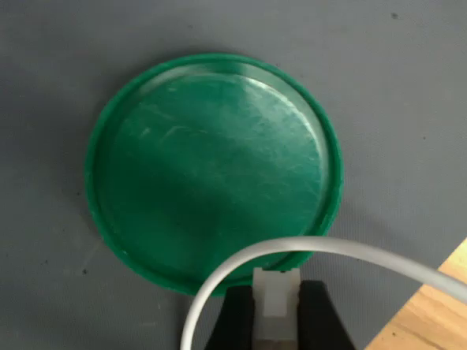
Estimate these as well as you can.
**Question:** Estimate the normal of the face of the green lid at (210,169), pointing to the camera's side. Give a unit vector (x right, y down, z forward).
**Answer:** [0.01, 0.33, -0.95]

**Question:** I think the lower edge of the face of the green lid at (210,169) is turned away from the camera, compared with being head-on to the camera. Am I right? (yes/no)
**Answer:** yes

